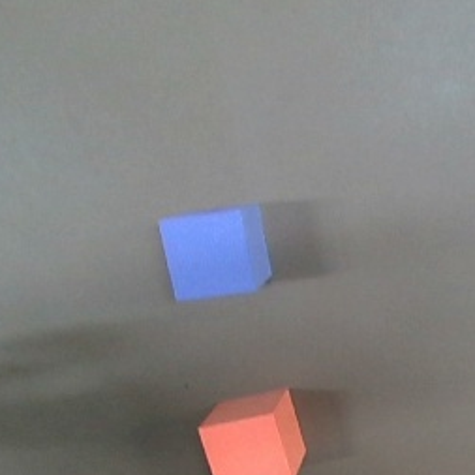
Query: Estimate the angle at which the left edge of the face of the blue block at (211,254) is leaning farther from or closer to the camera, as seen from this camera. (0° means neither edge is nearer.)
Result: 20° farther from the camera
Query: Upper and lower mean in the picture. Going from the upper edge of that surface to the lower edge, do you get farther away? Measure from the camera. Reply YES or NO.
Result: YES
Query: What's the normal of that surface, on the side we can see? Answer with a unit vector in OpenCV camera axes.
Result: [-0.30, 0.19, -0.94]
